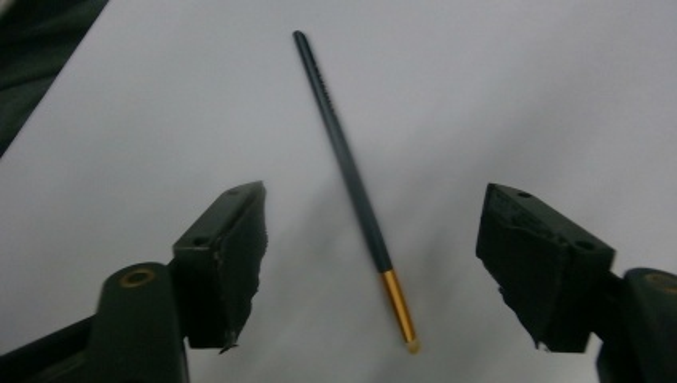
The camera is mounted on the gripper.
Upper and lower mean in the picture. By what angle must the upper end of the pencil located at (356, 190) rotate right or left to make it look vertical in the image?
Turn it right by 20°
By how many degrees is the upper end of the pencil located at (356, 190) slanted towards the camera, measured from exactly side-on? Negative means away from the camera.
7
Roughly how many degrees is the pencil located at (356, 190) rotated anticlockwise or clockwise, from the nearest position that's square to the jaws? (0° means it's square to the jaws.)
Anticlockwise by 21°
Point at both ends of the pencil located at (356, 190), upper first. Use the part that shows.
(297, 31) and (415, 351)
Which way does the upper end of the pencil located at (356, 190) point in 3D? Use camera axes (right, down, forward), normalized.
[-0.35, -0.93, -0.08]
